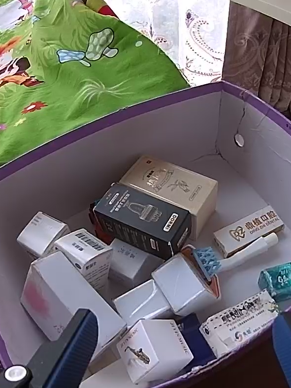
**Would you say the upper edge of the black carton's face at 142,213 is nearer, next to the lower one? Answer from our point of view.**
no

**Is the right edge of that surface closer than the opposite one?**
yes

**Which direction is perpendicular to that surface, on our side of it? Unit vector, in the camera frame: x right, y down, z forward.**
x=-0.12, y=-0.65, z=-0.75

